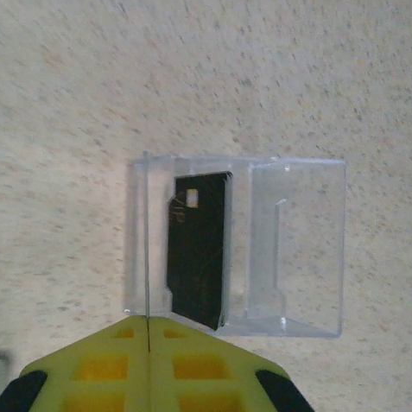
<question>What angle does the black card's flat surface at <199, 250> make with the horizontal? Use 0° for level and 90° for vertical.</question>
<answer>74°</answer>
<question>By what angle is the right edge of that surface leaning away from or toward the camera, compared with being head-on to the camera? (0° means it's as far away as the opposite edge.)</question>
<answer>toward by 53°</answer>
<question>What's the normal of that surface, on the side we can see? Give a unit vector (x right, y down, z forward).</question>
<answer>(-0.79, -0.06, -0.62)</answer>
